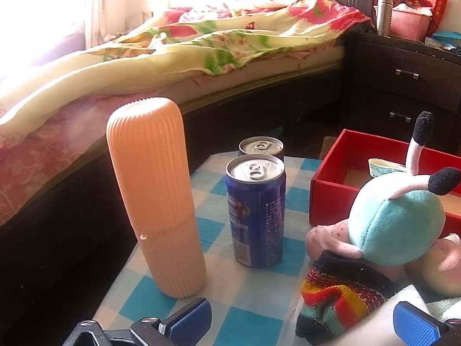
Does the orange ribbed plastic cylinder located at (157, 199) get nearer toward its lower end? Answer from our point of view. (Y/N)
N
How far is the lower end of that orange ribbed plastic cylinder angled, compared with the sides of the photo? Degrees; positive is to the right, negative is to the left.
13
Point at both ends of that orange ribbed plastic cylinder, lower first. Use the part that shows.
(185, 296) and (140, 100)
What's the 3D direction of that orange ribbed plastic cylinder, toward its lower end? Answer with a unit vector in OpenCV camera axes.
x=0.04, y=0.87, z=0.49
